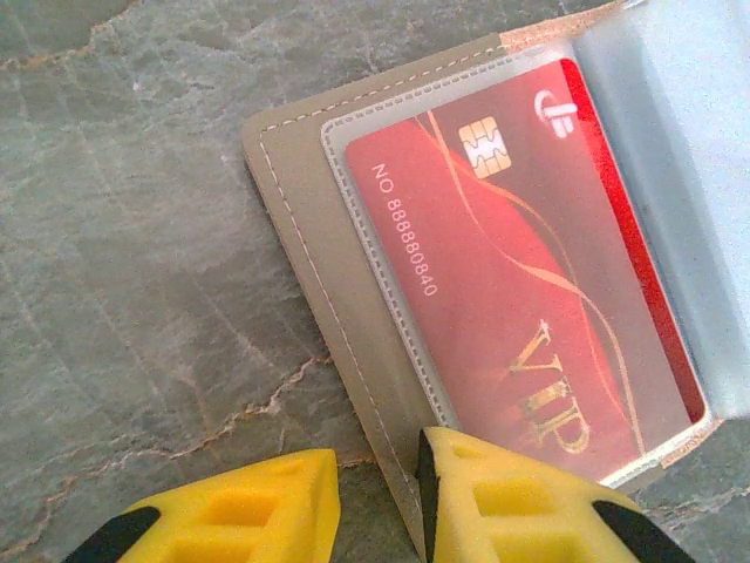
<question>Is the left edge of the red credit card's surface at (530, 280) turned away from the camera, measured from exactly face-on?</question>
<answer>No.</answer>
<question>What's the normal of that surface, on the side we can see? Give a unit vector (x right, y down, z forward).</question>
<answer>x=0.20, y=0.01, z=-0.98</answer>
